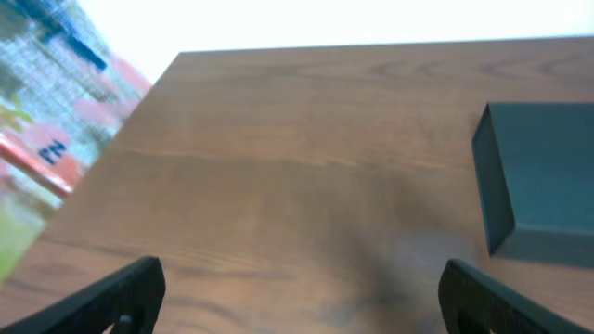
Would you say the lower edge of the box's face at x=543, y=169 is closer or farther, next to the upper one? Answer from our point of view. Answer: closer
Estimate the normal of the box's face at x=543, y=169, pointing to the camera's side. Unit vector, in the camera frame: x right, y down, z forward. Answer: [-0.20, -0.60, -0.77]
